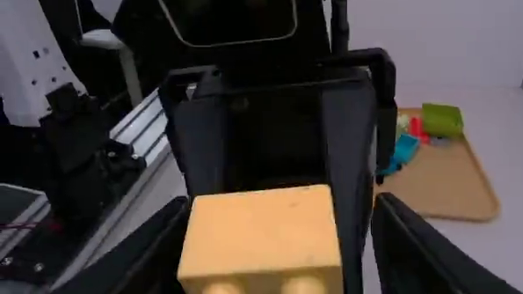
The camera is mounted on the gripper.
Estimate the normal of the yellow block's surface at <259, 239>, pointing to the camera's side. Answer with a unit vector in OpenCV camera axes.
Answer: [-0.15, -0.67, -0.72]
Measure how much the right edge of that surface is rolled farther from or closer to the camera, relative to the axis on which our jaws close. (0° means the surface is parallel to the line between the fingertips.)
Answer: 6° closer
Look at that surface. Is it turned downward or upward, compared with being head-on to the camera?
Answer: up
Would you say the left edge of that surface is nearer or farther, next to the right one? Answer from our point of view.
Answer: farther
